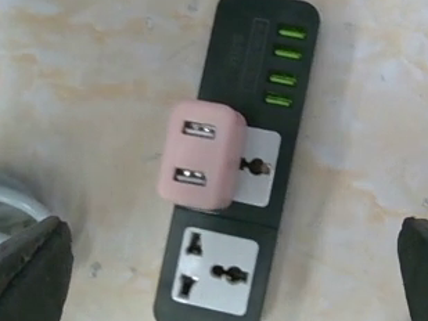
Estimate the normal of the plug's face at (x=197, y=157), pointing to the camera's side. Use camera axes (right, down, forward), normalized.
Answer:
[-0.17, -0.04, -0.99]
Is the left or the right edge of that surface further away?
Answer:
Left.
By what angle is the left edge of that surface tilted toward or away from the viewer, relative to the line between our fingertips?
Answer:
6 deg away.
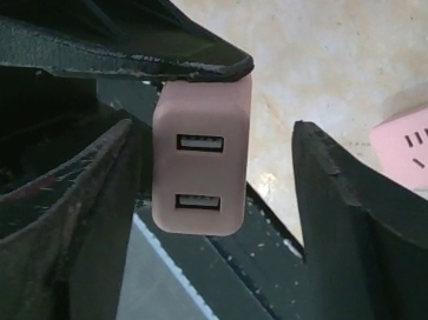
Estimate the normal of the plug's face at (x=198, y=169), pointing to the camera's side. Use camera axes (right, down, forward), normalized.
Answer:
[0.01, 0.45, -0.89]
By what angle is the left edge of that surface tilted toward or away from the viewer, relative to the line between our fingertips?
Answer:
2 deg toward.
